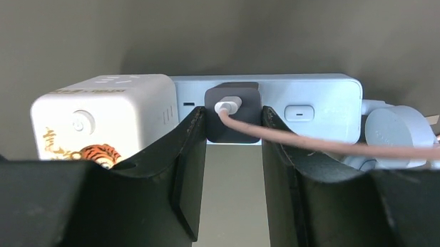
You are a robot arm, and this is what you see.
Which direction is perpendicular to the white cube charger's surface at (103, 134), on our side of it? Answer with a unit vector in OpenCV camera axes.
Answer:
(-0.12, 0.33, -0.93)
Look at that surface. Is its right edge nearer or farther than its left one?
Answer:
Nearer.
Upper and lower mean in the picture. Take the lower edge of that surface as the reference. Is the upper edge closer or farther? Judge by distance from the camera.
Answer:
Closer.
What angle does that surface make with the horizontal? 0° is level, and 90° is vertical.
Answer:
3°.
